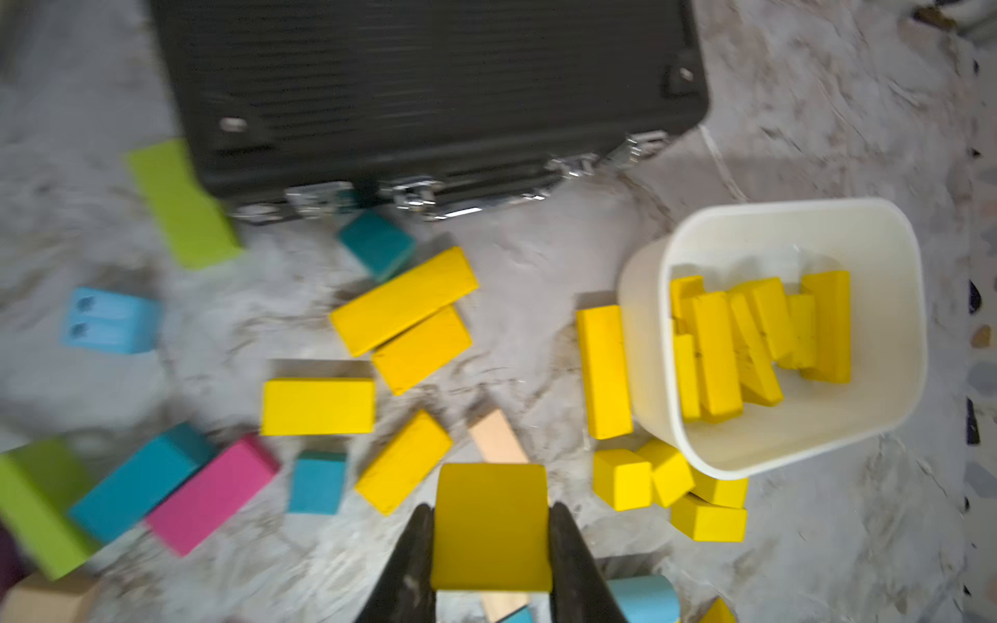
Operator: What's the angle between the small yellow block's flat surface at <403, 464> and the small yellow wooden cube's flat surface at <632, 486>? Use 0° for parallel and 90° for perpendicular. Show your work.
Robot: Normal (right, down, forward): (0.26, -0.04, -0.96)
Other normal: (0.26, -0.01, -0.97)
Result: 2°.
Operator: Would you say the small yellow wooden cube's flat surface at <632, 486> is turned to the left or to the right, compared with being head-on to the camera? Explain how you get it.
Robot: Normal (right, down, forward): (0.26, -0.01, -0.97)
Result: To the right.
